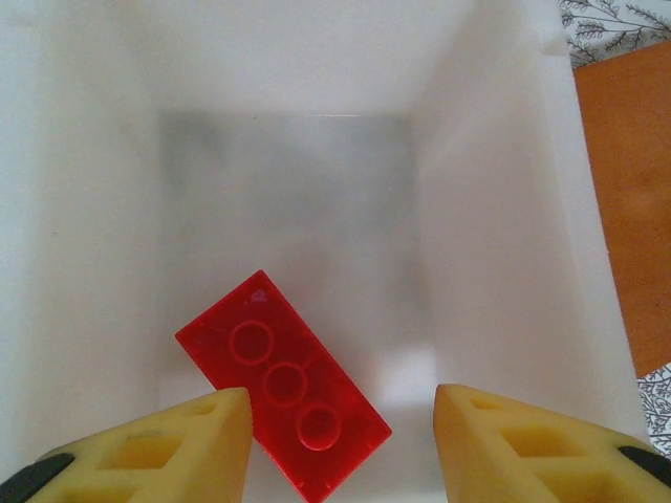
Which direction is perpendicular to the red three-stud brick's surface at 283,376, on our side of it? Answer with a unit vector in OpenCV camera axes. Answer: x=0.12, y=-0.13, z=-0.98
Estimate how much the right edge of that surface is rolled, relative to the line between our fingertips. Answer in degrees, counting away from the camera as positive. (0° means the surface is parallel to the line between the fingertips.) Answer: 8
